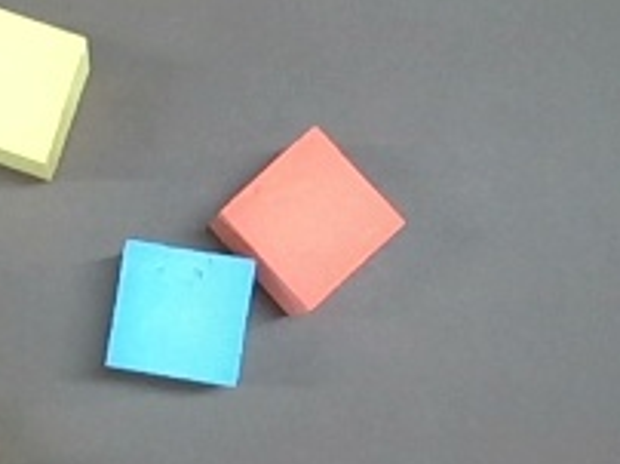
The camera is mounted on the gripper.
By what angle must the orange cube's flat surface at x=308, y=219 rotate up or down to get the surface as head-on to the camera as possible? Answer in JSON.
{"turn": "down", "degrees": 6}
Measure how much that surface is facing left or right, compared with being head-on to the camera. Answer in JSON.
{"direction": "right", "degrees": 9}
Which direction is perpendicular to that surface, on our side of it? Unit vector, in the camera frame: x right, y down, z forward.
[0.15, -0.10, -0.98]
